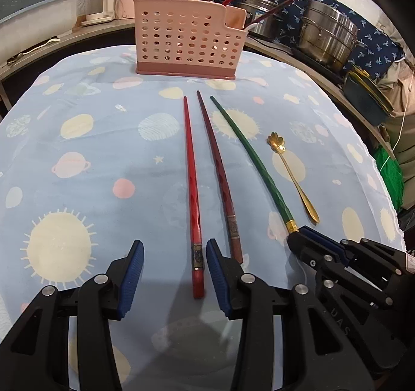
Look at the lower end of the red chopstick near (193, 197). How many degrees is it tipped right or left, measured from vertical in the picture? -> 4 deg right
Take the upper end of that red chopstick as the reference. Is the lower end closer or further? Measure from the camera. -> Closer
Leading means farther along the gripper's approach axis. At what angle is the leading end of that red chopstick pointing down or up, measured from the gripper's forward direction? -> 44 deg up
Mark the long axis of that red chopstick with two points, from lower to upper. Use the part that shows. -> (198, 299) and (184, 96)
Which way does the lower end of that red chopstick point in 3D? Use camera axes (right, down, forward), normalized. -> (0.10, 0.86, -0.49)
